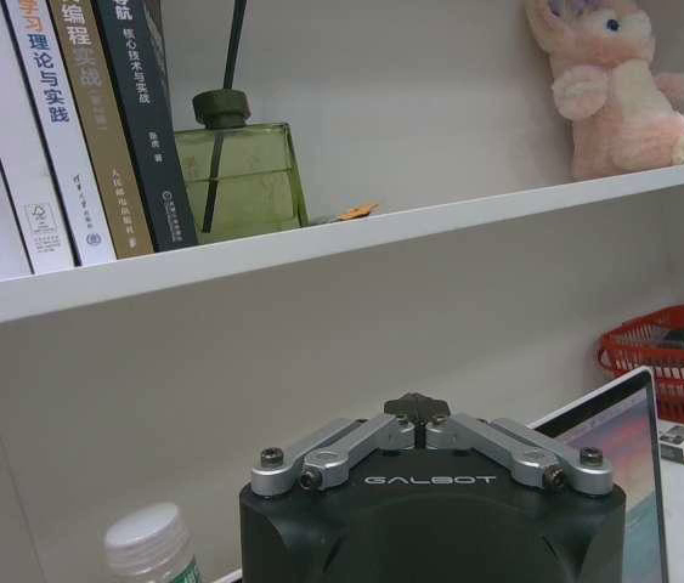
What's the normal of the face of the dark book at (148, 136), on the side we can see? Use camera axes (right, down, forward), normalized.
[0.42, 0.01, -0.91]

